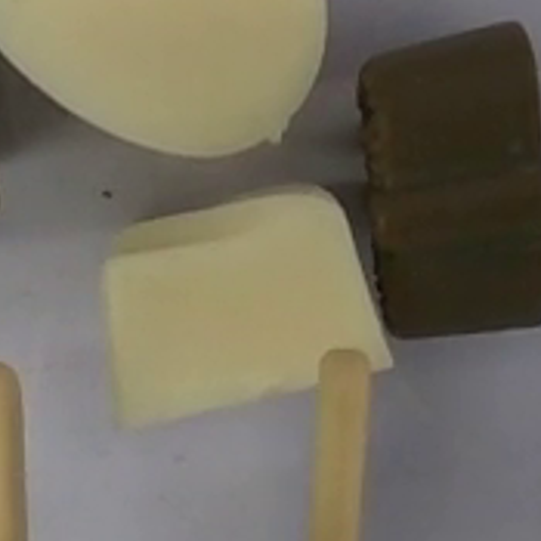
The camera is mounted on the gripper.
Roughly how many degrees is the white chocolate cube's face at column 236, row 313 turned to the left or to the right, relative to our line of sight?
1 degree left

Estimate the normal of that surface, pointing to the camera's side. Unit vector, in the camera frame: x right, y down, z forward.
(0.00, -0.01, -1.00)

